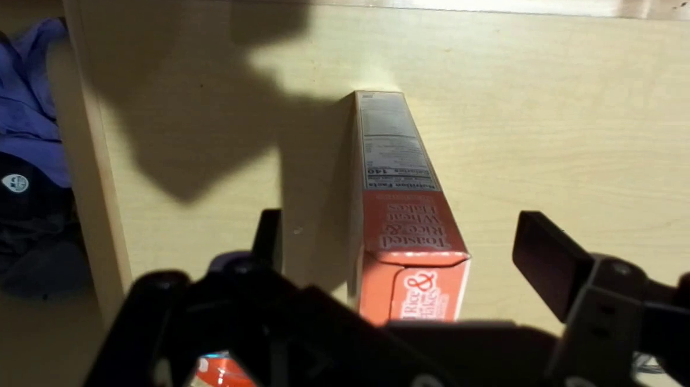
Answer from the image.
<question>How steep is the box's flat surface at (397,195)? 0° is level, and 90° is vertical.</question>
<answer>89 degrees</answer>
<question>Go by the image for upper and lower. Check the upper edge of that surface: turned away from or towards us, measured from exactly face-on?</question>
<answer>away</answer>
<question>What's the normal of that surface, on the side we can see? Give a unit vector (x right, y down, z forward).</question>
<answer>[0.02, -0.86, -0.50]</answer>
